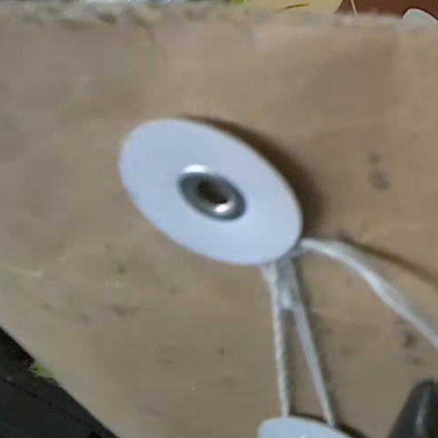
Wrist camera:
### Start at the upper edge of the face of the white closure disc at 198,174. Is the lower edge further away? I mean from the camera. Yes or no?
Yes

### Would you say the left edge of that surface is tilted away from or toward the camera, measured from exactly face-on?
Away

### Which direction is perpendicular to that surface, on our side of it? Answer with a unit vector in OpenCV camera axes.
(-0.56, 0.68, -0.47)

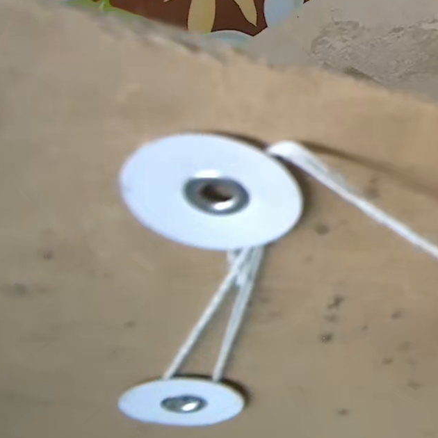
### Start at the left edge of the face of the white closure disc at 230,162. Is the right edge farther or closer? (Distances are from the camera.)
Closer

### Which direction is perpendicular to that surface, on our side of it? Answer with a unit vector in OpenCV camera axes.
(-0.33, 0.71, -0.62)

